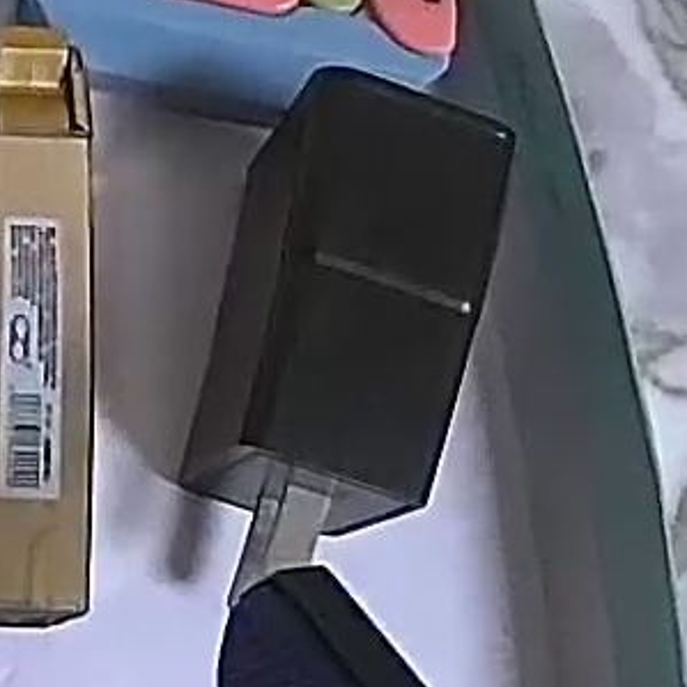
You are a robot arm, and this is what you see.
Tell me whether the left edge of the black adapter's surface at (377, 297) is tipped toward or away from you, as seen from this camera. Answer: toward
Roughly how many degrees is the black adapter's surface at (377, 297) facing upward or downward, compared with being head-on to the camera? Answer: up by 13°
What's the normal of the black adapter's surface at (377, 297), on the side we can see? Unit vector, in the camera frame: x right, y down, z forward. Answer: x=0.34, y=-0.18, z=-0.93
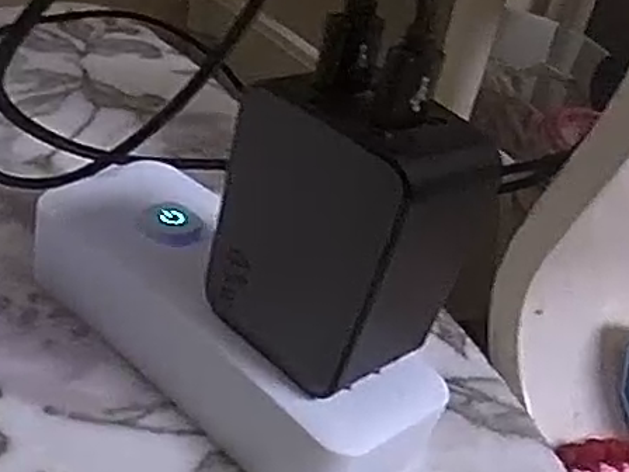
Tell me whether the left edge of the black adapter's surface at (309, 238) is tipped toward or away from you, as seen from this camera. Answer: away
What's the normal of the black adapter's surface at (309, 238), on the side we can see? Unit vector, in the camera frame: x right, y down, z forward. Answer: x=-0.62, y=0.30, z=-0.72
